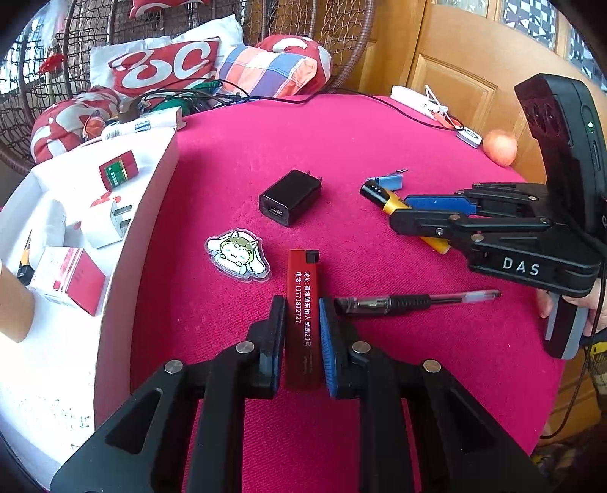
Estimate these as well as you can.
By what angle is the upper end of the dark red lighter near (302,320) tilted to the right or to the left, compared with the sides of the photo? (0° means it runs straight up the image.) 0 deg
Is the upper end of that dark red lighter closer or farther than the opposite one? farther
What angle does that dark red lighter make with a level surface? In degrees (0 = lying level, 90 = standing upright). 6 deg
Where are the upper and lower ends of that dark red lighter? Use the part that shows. (302,249) and (302,390)
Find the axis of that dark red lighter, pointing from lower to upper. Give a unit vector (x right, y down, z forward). (0.00, -0.84, 0.54)
